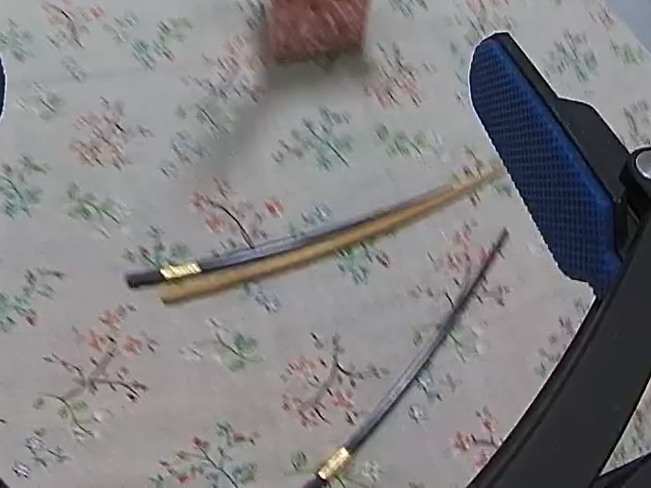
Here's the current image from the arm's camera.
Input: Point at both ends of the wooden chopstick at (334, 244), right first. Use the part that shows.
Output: (501, 170) and (159, 296)
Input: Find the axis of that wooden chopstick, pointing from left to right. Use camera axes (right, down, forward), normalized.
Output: x=0.92, y=-0.34, z=0.19
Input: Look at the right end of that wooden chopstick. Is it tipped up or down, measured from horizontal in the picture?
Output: up
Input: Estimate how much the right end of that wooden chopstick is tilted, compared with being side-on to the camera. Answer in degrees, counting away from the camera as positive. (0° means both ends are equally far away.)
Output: 13
